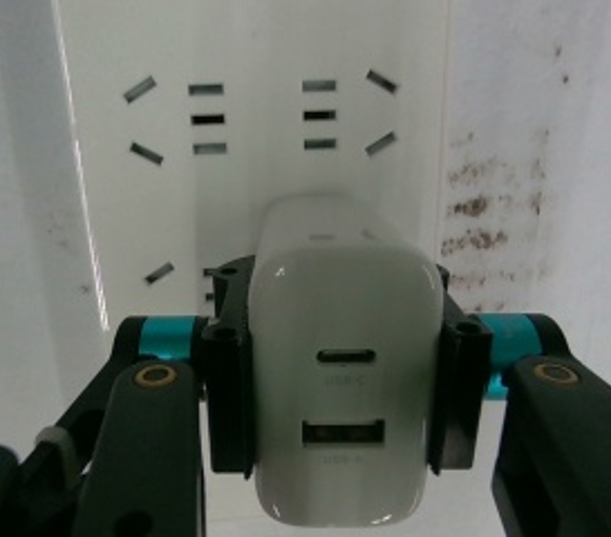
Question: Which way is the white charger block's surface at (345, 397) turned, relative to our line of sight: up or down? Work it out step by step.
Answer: Normal (right, down, forward): x=0.09, y=0.26, z=-0.96
Result: down

